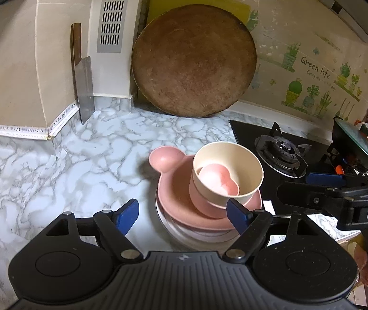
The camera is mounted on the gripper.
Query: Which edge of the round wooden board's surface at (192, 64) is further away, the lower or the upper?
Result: the lower edge
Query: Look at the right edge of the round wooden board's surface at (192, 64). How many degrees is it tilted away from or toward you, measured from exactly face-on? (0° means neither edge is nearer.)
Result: away from me by 9°
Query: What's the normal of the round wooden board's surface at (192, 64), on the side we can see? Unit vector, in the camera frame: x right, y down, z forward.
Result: [0.11, 0.70, -0.71]
